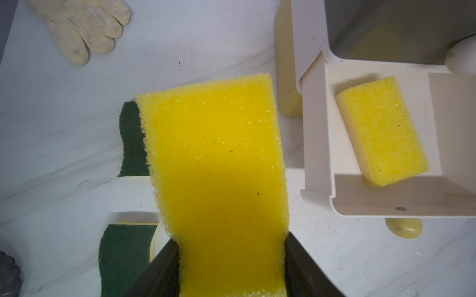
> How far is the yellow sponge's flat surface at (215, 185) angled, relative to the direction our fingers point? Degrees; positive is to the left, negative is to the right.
-2
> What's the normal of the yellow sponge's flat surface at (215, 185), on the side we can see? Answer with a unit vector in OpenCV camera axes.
(0.05, 0.04, -1.00)
